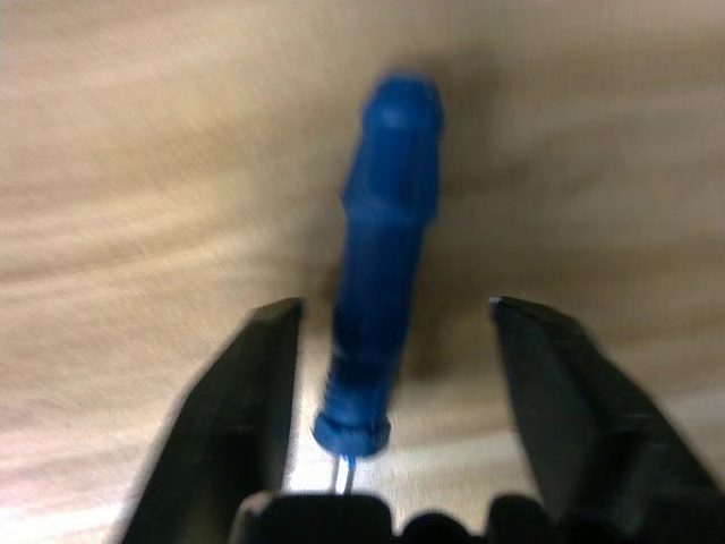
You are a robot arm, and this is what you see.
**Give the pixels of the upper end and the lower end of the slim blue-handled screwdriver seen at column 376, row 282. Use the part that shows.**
column 409, row 73 and column 343, row 493

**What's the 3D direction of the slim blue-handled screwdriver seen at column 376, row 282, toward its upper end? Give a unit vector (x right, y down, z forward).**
[0.15, -0.98, -0.11]

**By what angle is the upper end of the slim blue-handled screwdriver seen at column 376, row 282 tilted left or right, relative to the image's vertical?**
9° right

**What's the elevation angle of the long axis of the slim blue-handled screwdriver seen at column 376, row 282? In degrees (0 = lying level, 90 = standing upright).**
5°

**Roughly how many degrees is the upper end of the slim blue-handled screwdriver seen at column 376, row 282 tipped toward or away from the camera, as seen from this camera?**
9° toward

